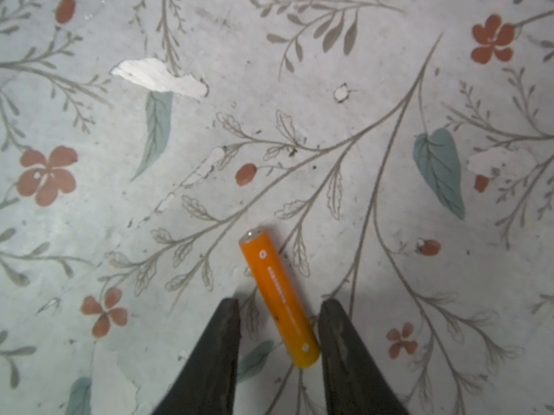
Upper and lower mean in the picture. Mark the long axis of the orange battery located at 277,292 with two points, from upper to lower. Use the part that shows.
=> 249,231 and 311,365
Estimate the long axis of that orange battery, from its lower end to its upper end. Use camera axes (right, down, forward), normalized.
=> (-0.44, -0.88, -0.15)
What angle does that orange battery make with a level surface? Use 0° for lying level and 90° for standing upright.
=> 2 deg.
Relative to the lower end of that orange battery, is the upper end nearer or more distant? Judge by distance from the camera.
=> Nearer.
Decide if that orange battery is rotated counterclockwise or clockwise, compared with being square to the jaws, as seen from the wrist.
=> CCW.
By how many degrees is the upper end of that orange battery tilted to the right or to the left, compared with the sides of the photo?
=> 25 deg left.
